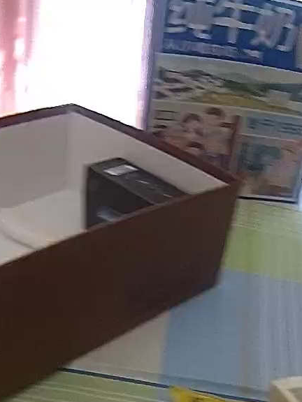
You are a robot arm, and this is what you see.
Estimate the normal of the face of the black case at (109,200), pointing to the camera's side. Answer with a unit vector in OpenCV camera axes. x=-0.71, y=0.23, z=-0.67
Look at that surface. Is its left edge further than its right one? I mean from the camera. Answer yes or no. Yes
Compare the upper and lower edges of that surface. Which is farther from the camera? Lower
